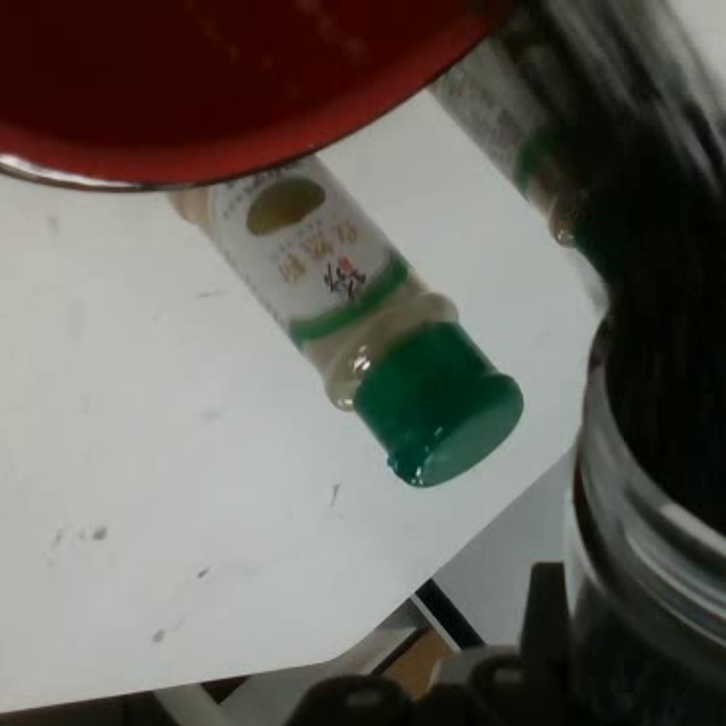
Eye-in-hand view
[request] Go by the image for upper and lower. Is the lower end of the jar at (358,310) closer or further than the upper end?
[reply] Closer.
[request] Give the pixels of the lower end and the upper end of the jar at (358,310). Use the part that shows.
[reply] (485,455) and (221,152)
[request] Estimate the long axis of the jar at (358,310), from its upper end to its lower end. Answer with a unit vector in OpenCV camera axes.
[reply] x=0.60, y=0.71, z=-0.37
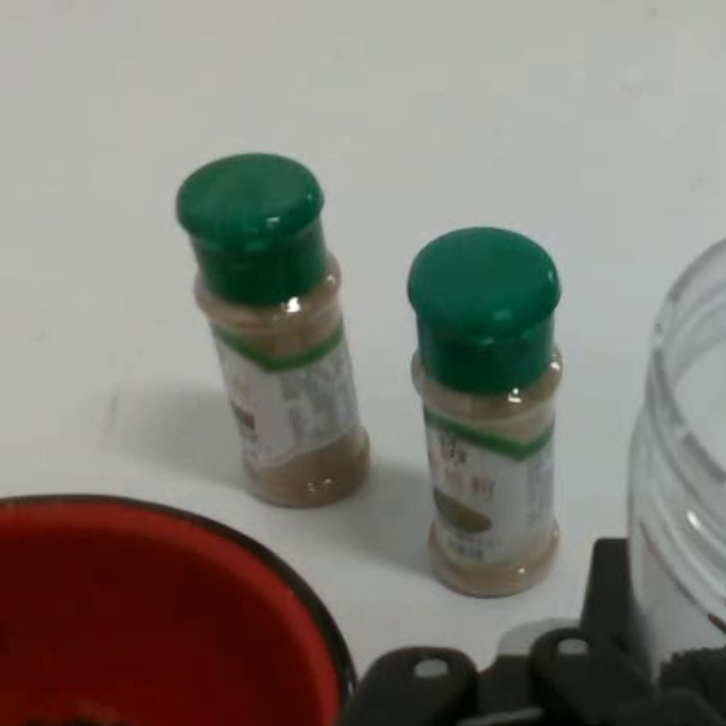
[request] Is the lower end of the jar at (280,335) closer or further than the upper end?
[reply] Further.
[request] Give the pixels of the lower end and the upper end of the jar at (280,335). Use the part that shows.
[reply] (318,505) and (239,154)
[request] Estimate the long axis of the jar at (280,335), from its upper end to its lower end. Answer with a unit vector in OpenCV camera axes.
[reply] x=0.12, y=0.78, z=0.62
